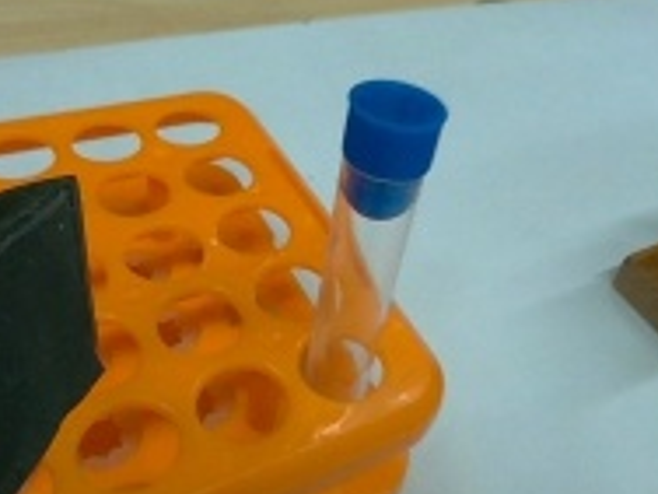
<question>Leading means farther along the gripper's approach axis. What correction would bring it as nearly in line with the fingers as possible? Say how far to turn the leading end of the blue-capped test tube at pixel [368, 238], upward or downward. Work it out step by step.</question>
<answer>Ends: lower [331, 398]; upper [403, 82]
Axis, upper to lower (right, down, forward): [-0.13, 0.72, 0.68]
Fingers: [0.07, -0.38, 0.92]
Result: turn it 70 deg up</answer>
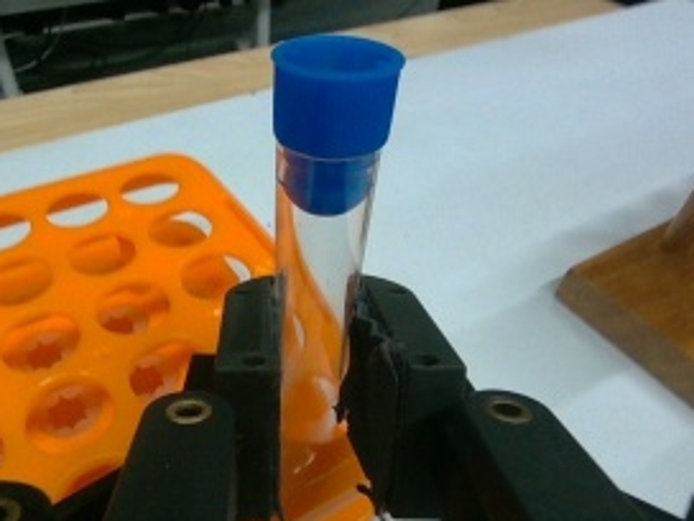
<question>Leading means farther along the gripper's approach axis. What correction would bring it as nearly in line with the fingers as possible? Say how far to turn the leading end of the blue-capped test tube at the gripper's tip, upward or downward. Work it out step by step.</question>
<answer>Ends: lower [307, 443]; upper [336, 36]
Axis, upper to lower (right, down, forward): [-0.08, 0.76, 0.64]
Fingers: [-0.14, -0.22, 0.96]
Result: turn it 63 deg up</answer>
